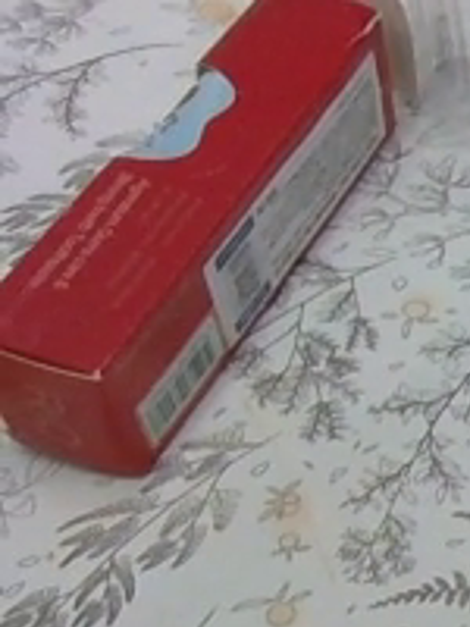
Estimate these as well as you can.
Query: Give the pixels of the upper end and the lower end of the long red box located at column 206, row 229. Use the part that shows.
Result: column 370, row 7 and column 41, row 453
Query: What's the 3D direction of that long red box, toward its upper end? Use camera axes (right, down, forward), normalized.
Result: (0.48, -0.71, 0.52)
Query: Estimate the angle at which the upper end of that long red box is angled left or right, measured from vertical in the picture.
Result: right by 36°
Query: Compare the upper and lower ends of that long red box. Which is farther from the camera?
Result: the upper end
